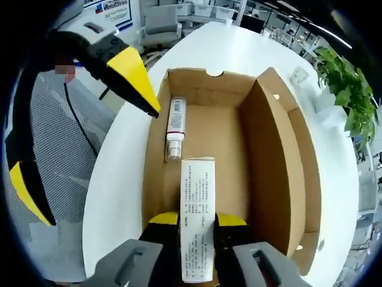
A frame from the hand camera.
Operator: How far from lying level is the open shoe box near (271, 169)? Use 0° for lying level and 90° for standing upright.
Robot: 2°
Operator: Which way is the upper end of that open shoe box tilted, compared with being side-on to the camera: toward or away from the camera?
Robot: away from the camera
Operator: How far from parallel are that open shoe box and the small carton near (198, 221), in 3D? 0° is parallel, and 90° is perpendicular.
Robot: 2°
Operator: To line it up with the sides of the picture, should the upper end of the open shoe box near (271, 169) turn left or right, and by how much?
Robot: turn it right by 8°
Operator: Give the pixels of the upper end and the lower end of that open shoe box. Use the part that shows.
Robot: (246, 83) and (272, 257)
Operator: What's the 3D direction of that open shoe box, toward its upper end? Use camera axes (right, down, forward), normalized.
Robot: (0.03, -0.89, 0.46)
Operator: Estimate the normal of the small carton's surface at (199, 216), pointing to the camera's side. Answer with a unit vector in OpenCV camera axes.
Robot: (-0.01, -0.43, -0.90)
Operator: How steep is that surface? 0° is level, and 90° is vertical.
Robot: 2°
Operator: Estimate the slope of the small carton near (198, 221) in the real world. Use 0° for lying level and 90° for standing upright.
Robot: 0°
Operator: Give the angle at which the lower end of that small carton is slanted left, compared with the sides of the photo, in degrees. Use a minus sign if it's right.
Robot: 1
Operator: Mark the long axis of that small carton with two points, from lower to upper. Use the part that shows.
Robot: (196, 283) and (199, 157)
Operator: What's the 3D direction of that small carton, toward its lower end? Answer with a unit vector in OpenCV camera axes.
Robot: (-0.04, 0.90, -0.43)
